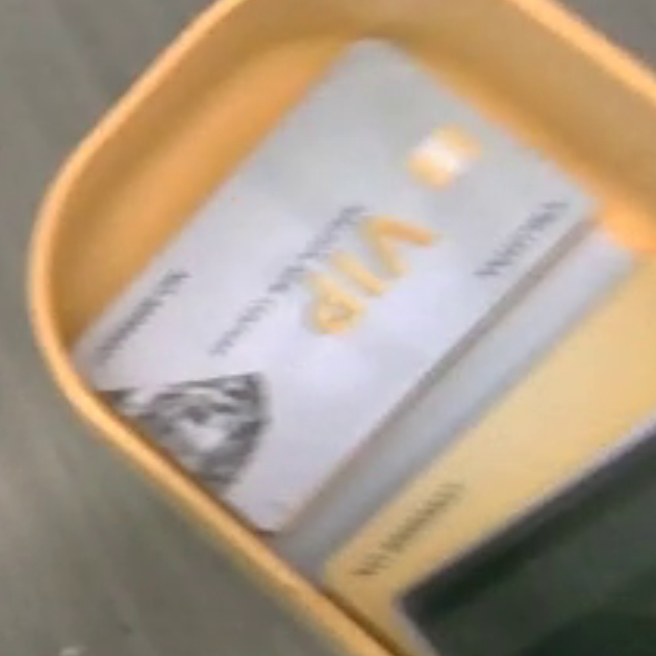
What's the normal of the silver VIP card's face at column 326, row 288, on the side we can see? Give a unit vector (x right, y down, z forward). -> (0.16, -0.17, -0.97)
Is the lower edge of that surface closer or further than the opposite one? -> Closer.
